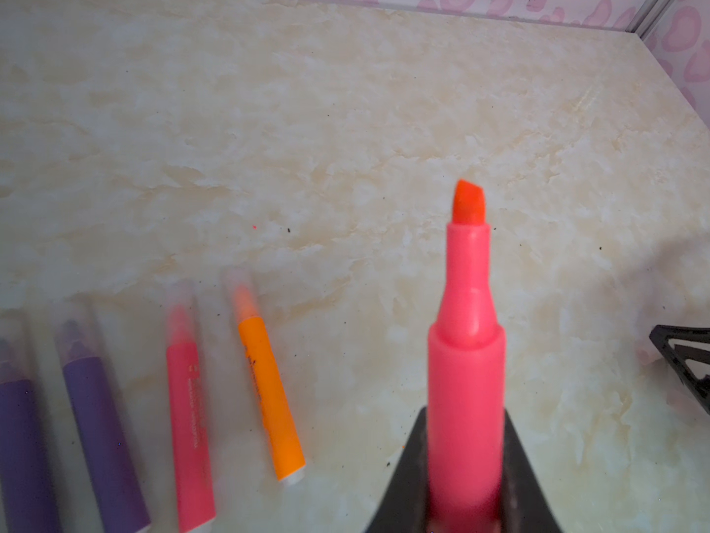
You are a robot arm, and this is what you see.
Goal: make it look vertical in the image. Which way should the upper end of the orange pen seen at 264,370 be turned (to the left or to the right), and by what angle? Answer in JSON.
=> {"turn": "right", "degrees": 15}
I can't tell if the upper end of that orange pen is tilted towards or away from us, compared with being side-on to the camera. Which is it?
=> away
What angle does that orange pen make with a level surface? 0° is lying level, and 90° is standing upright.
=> 2°
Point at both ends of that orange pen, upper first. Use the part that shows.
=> 236,266 and 294,483
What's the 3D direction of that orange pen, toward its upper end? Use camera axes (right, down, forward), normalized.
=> x=-0.35, y=-0.85, z=0.39
